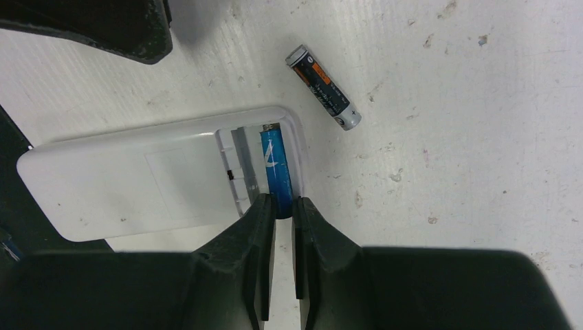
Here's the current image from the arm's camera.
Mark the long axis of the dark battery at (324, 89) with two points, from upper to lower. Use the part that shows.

(293, 52) and (355, 126)

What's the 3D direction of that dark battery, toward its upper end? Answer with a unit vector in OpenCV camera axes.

[-0.66, -0.67, -0.34]

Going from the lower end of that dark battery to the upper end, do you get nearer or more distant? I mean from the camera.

nearer

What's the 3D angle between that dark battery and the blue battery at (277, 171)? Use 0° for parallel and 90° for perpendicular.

34°

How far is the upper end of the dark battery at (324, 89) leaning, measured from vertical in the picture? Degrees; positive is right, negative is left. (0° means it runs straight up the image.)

-40

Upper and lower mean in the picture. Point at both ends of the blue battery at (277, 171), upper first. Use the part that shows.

(269, 124) and (286, 217)

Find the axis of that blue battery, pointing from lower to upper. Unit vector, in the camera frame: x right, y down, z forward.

[-0.17, -0.96, -0.22]

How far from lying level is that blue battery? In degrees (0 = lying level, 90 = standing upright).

15°

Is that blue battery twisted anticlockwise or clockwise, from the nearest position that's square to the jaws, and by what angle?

anticlockwise by 12°

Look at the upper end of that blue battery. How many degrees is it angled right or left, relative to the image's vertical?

left by 11°

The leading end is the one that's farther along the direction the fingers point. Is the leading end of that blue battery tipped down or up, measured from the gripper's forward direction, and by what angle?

up by 53°

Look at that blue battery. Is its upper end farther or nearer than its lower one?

nearer

